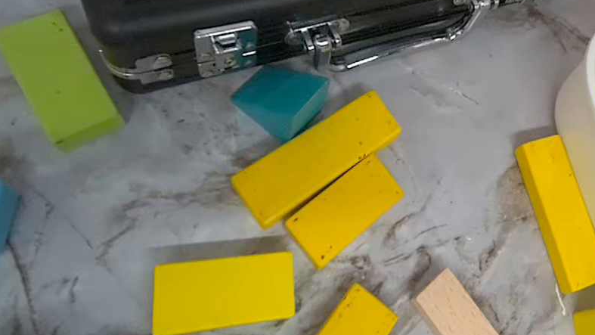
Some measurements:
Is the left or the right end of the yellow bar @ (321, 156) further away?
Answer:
the right end
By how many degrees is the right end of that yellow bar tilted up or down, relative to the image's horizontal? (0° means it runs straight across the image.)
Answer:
36 degrees up
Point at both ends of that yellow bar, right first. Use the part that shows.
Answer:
(388, 107) and (248, 209)
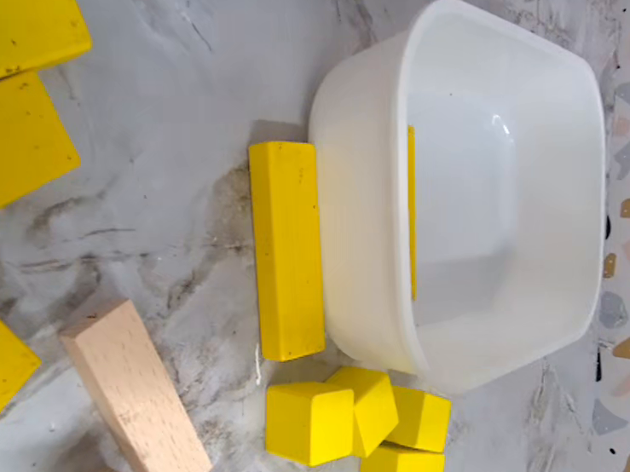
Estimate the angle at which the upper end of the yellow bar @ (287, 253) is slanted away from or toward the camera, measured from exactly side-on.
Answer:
2 degrees toward the camera
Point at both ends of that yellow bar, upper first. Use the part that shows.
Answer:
(281, 140) and (292, 361)
